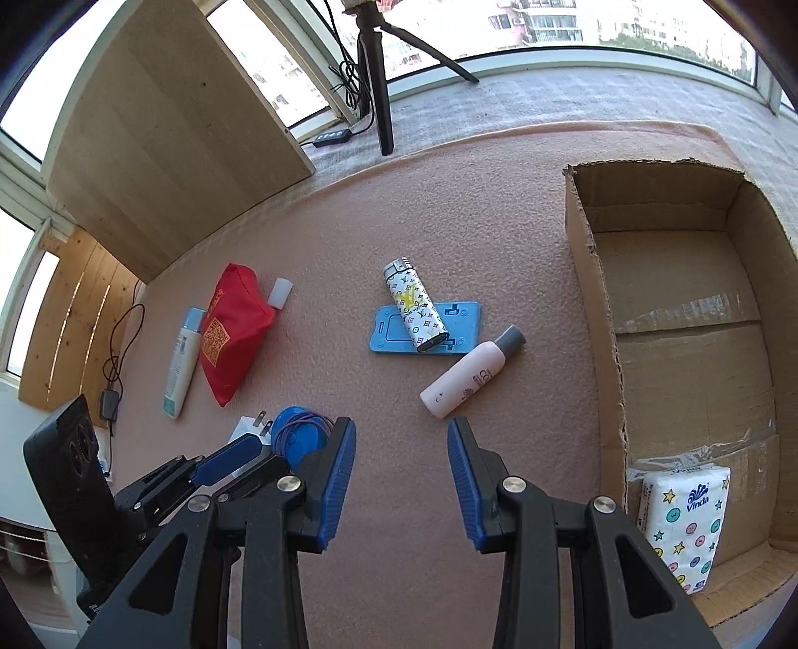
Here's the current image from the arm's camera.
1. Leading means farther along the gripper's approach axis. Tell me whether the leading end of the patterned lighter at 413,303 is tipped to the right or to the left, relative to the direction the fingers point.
left
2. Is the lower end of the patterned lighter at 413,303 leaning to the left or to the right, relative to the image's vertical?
right
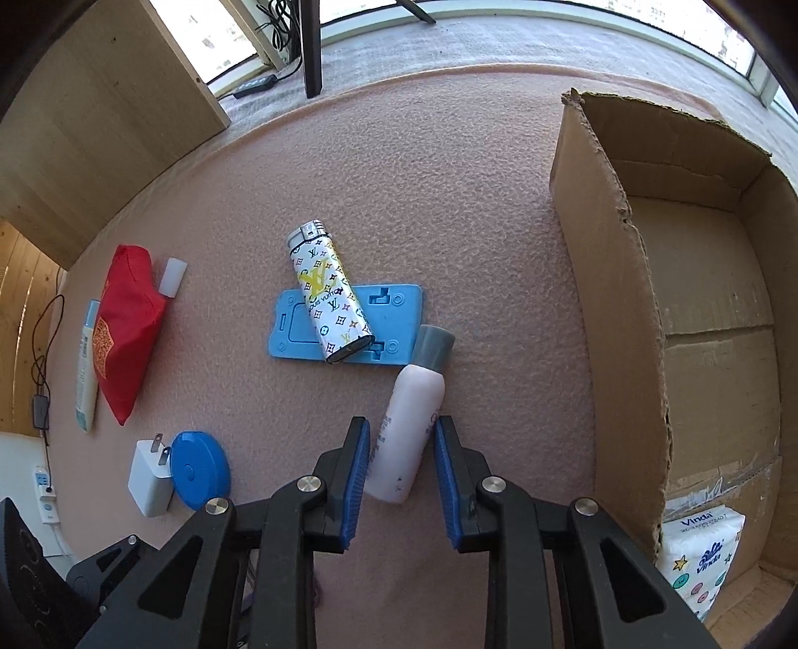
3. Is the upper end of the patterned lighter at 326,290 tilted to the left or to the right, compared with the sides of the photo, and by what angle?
left by 20 degrees
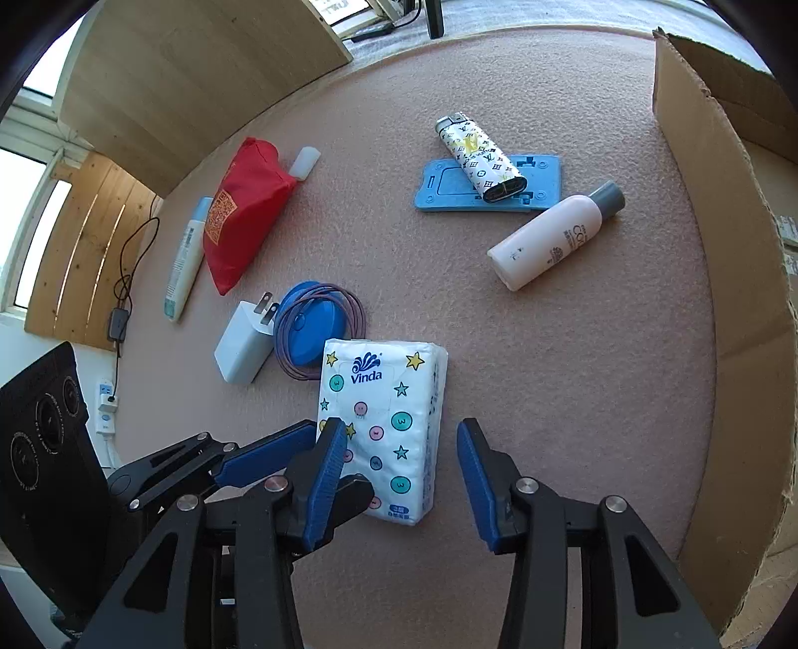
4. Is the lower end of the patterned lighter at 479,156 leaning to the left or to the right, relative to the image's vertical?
right
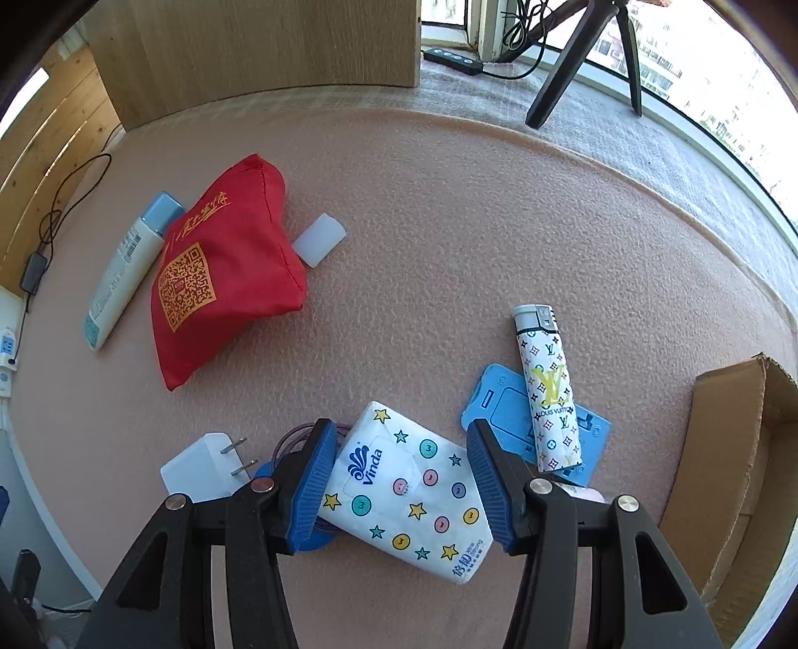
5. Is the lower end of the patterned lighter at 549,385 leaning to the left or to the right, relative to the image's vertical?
right
